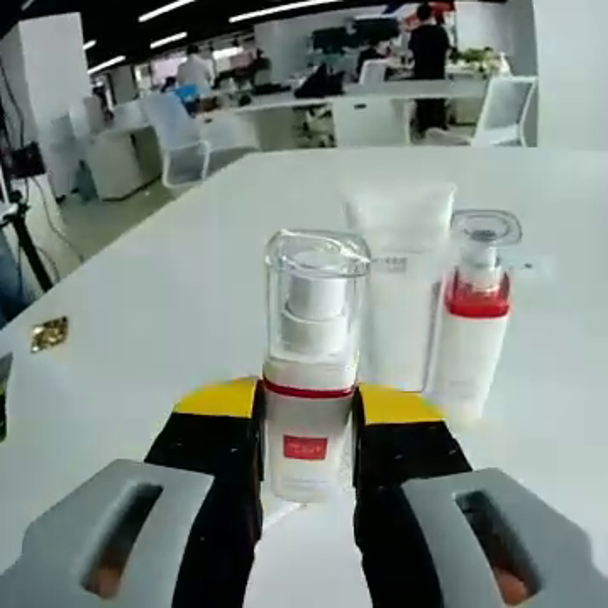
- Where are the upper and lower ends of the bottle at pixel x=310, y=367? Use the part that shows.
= x=321, y=231 and x=297, y=501
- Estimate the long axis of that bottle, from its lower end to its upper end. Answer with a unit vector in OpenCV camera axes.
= (0.06, -0.92, -0.39)
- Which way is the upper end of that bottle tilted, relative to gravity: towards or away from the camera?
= away
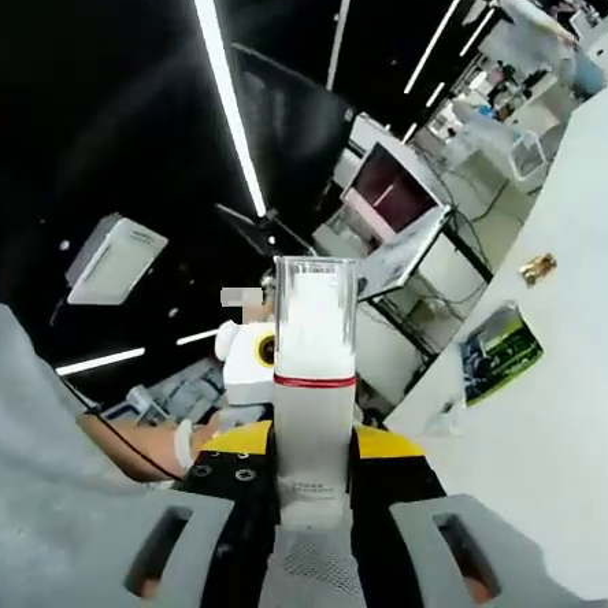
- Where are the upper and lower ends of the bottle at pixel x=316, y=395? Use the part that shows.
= x=314, y=258 and x=317, y=530
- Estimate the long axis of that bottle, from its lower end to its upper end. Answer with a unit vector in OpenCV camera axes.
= (-0.01, -1.00, -0.05)
